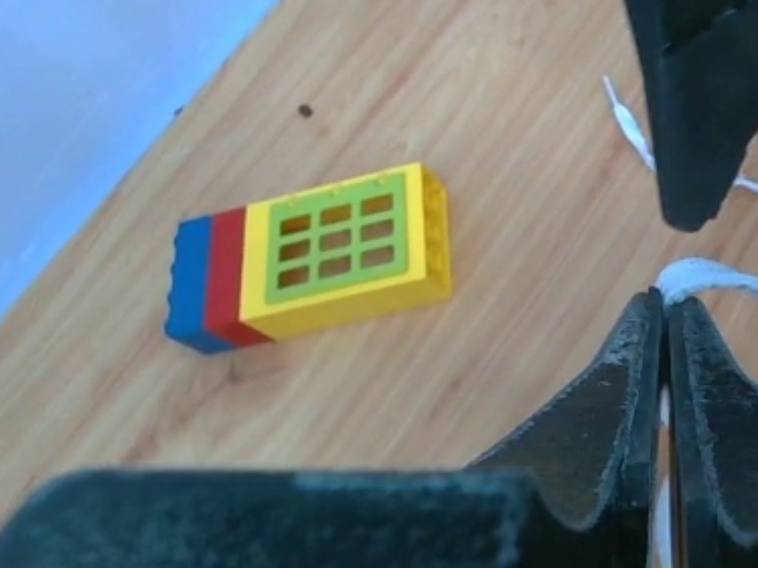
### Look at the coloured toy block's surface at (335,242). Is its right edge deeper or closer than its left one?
Closer

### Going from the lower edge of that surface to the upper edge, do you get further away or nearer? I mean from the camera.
Further away

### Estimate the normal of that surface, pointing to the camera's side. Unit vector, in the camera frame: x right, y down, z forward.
x=-0.46, y=-0.35, z=-0.82

